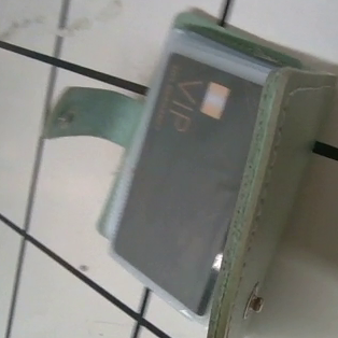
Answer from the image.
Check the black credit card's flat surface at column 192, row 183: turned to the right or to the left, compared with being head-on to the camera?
left
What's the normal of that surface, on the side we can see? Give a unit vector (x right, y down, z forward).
(-0.67, -0.03, -0.74)
